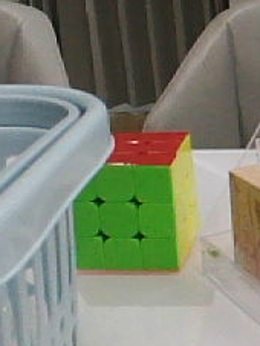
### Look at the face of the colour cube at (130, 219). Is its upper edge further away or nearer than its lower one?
nearer

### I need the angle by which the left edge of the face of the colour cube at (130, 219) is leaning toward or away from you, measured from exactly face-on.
away by 15 degrees

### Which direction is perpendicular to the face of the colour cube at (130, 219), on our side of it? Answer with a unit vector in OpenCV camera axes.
x=-0.24, y=0.35, z=-0.91

